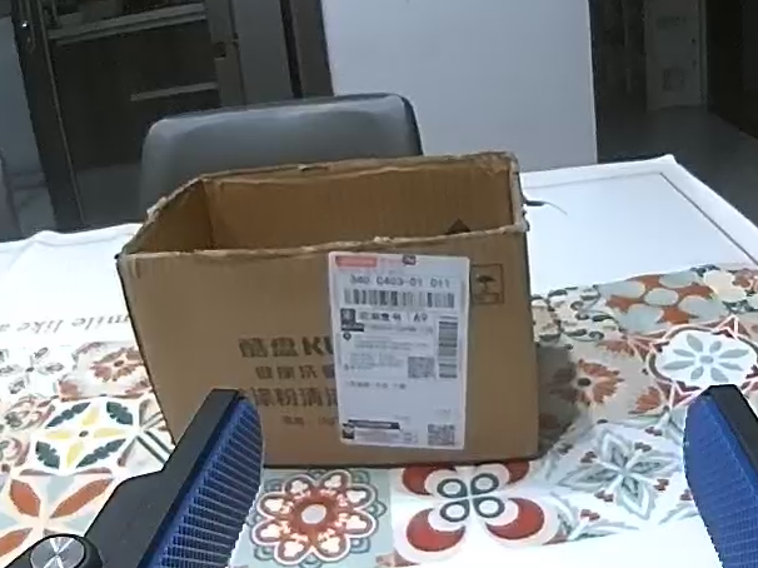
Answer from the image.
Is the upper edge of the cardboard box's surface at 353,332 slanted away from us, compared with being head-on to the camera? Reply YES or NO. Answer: NO
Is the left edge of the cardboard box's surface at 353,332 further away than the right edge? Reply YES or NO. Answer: YES
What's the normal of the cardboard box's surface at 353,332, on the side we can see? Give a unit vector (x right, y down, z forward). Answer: x=-0.13, y=0.45, z=-0.88
